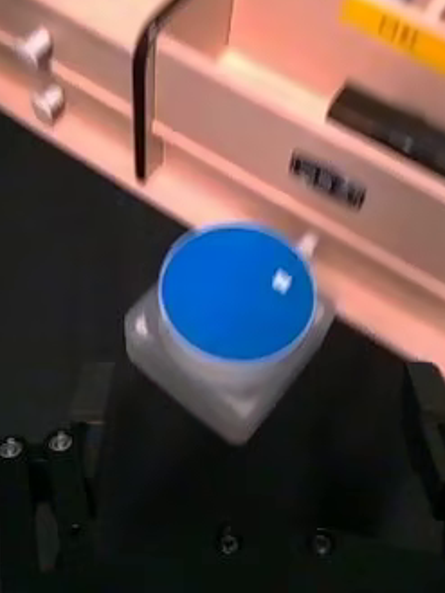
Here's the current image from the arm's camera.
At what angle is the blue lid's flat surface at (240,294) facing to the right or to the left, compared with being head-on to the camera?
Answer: right by 4 deg
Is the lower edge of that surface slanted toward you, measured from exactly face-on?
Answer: yes
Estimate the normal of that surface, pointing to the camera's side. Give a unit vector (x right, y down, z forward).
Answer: x=0.04, y=-0.46, z=-0.88
